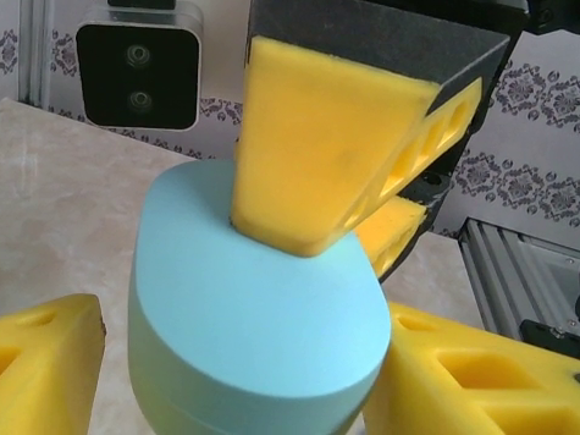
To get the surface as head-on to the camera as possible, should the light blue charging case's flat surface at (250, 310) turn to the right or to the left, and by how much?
Turn it 15 degrees to the left.
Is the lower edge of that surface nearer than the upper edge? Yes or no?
Yes.
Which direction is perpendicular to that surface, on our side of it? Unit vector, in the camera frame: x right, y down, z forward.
[0.24, -0.78, -0.58]
